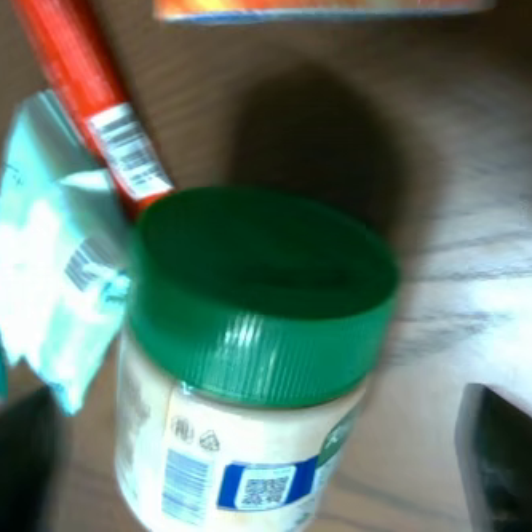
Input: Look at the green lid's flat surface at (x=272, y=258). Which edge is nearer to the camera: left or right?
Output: the left edge
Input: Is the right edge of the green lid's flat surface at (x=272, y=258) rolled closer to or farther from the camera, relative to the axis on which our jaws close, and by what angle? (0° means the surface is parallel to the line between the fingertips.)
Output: 8 degrees farther from the camera
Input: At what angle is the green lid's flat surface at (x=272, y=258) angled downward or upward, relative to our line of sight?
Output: 51 degrees upward
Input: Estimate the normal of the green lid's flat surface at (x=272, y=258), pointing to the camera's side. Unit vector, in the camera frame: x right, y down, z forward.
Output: [0.15, -0.76, -0.63]
